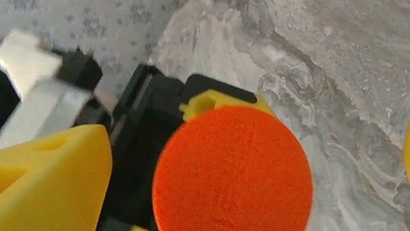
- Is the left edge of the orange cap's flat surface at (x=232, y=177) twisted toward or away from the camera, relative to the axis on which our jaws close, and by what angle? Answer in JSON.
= {"direction": "toward", "degrees": 5}
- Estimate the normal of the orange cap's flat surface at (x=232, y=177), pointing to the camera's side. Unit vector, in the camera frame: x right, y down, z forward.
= x=-0.04, y=-0.22, z=-0.97
